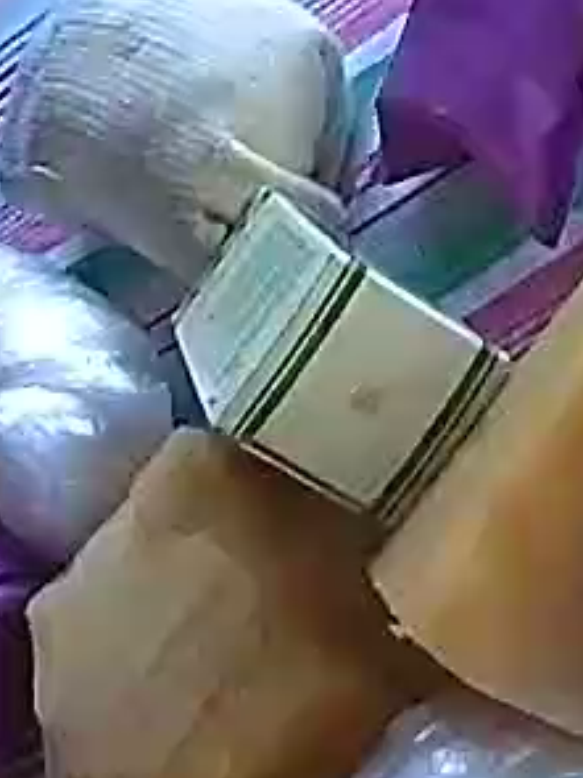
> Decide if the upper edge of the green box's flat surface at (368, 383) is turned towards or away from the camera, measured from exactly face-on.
Towards.
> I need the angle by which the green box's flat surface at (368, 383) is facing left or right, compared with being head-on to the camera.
7° right.
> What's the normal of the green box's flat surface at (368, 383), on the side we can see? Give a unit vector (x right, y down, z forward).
x=0.07, y=0.21, z=-0.98
